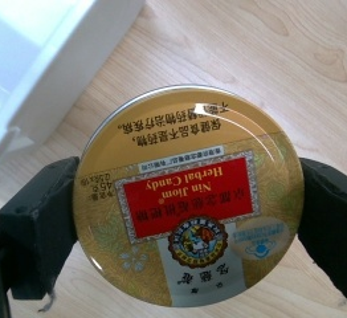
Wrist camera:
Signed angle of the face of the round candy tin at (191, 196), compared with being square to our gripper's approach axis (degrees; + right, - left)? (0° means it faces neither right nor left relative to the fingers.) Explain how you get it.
Normal (right, down, forward): x=0.09, y=0.18, z=-0.98
Fingers: x=-0.05, y=-0.31, z=0.95
Result: 3
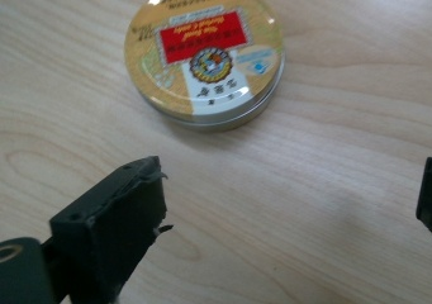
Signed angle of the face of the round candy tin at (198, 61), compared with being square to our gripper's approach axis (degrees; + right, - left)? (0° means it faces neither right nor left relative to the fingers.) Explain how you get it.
Normal (right, down, forward): x=-0.17, y=-0.25, z=-0.95
Fingers: x=0.17, y=-0.31, z=0.94
Result: 0
